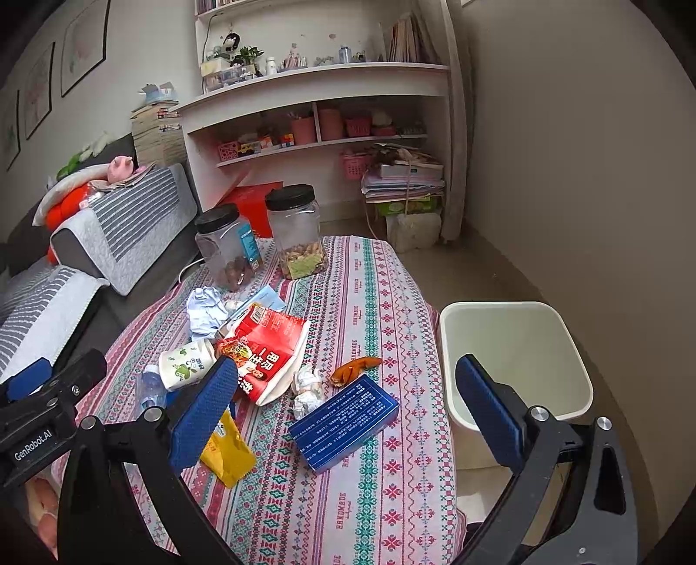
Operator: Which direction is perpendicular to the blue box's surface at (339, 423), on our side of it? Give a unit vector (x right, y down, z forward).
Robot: [-0.10, -0.82, -0.56]
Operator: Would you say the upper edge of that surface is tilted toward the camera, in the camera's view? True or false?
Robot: False.
